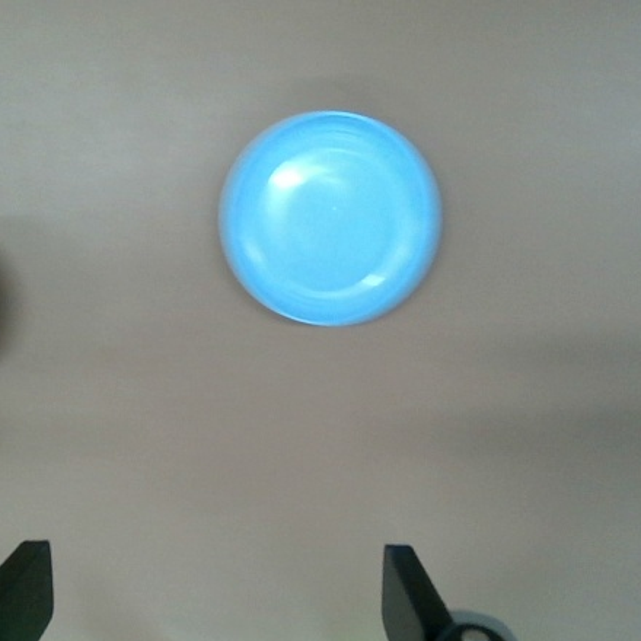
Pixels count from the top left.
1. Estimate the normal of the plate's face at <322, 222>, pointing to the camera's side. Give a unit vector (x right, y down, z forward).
x=-0.03, y=0.18, z=-0.98
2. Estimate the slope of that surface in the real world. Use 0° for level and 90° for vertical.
1 degree.
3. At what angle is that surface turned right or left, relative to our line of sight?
2 degrees left.
